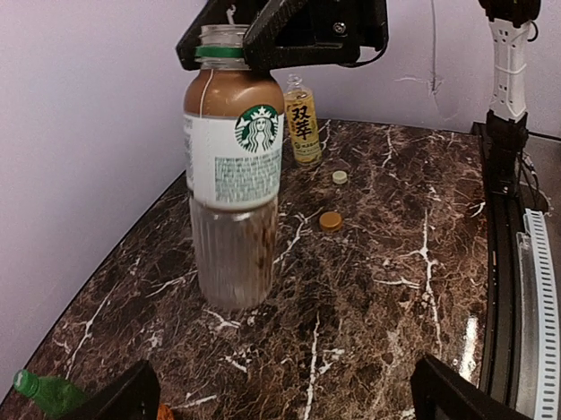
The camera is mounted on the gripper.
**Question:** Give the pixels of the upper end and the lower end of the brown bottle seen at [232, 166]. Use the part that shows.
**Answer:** [230, 24] and [240, 308]

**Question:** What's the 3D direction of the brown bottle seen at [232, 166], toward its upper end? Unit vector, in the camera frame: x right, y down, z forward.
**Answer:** x=0.03, y=-0.89, z=-0.46

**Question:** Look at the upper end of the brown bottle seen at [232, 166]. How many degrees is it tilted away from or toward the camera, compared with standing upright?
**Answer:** away by 10°

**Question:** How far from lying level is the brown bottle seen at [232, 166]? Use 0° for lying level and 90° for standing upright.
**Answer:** 71°

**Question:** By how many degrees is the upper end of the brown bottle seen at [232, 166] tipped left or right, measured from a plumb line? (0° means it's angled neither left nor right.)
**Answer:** right by 17°

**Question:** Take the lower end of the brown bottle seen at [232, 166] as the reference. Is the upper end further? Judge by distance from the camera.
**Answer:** no

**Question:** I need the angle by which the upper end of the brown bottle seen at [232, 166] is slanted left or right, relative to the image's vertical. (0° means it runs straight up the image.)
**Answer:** left by 2°

